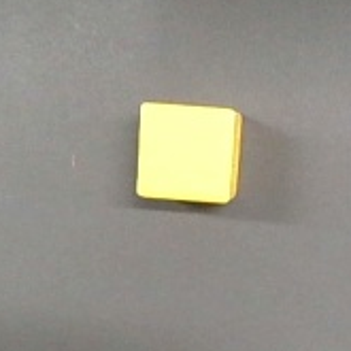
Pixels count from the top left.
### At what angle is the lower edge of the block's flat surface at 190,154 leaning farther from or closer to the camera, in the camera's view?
3 deg closer

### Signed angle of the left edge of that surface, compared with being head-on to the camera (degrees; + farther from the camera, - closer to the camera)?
6

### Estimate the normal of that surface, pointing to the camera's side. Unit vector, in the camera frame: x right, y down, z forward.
x=-0.13, y=-0.03, z=-0.99

